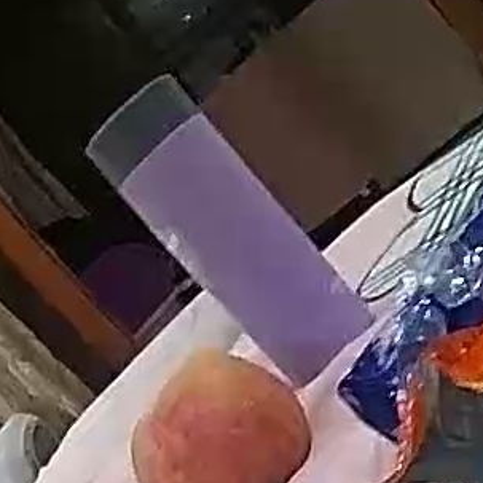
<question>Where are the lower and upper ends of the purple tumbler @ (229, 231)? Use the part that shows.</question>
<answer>(343, 354) and (120, 108)</answer>
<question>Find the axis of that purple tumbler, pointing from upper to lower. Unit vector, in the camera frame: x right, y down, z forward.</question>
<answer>(0.69, 0.72, 0.05)</answer>
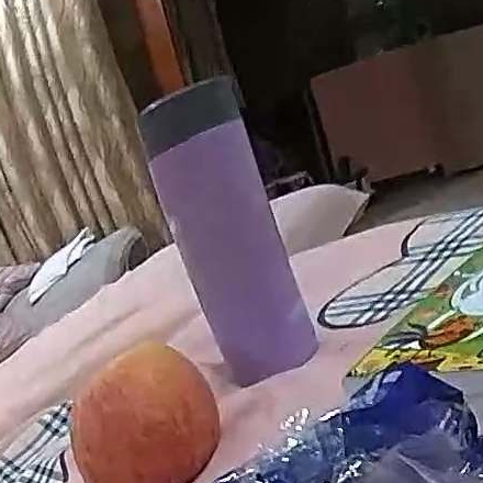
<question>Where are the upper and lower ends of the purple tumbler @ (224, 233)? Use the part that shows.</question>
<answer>(177, 91) and (282, 375)</answer>
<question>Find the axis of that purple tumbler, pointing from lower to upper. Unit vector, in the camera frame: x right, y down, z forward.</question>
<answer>(-0.39, -0.91, -0.11)</answer>
